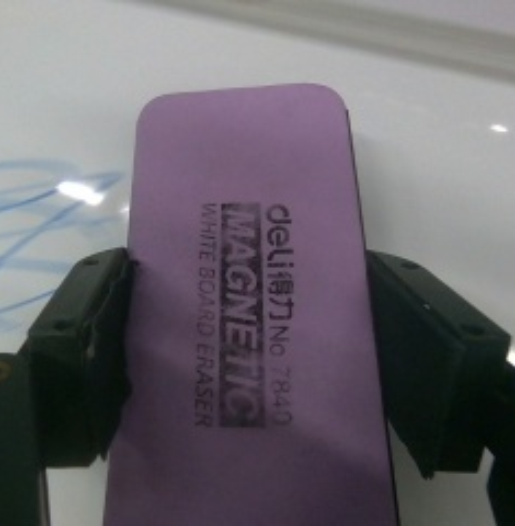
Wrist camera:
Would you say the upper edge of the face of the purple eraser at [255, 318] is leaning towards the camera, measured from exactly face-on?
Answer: Nope.
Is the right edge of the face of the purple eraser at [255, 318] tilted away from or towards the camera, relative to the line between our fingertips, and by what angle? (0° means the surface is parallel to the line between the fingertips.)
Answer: 7 degrees towards.
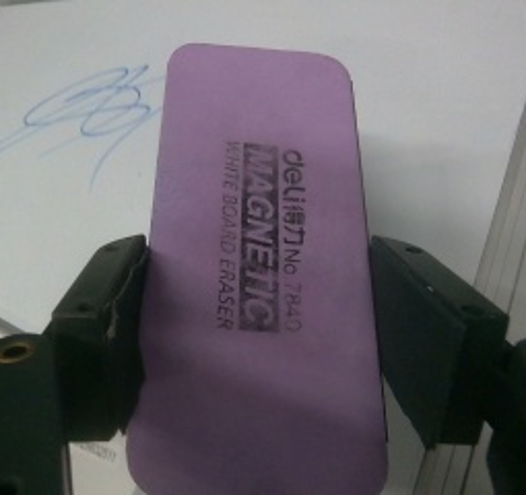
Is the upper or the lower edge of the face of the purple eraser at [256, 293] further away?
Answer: Upper.
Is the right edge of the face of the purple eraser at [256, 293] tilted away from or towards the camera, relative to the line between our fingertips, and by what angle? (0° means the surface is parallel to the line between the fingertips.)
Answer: 0 degrees.
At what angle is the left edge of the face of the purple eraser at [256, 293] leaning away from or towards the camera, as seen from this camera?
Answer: 6 degrees towards.
